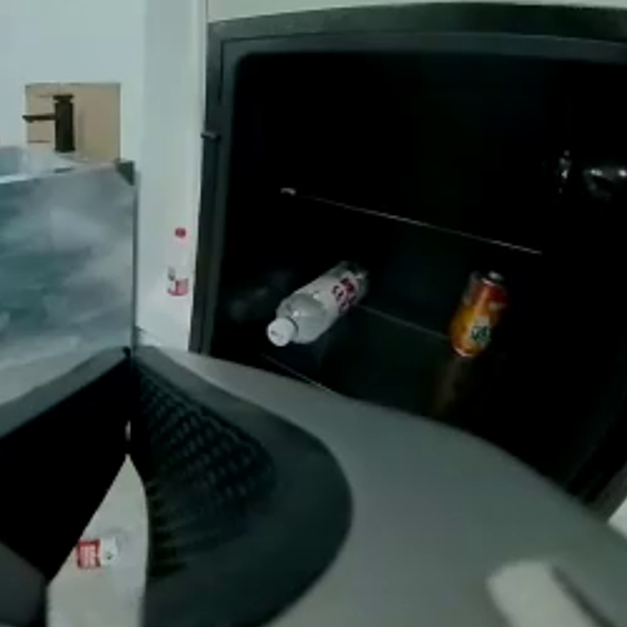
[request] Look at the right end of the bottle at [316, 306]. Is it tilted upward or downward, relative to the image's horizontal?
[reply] Up
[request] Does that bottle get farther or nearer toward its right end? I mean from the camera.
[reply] Farther
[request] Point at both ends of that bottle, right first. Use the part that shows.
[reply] [362, 271] and [269, 340]
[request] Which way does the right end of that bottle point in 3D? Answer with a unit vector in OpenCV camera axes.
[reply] (0.57, -0.43, 0.70)
